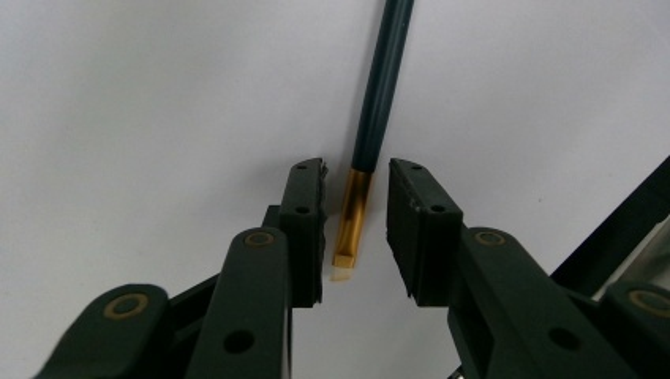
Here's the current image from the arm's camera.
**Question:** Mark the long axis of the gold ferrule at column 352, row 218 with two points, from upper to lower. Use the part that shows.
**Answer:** column 361, row 170 and column 342, row 267

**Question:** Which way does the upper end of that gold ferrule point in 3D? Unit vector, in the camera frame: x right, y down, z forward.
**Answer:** [0.16, -0.93, -0.32]

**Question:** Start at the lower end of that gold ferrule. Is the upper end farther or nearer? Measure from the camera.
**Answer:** Nearer

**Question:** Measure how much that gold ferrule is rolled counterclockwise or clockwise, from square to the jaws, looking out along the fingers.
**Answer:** Clockwise by 9°

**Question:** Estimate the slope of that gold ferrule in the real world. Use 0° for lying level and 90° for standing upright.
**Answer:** 2°

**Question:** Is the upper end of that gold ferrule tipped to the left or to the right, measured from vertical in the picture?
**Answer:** To the right

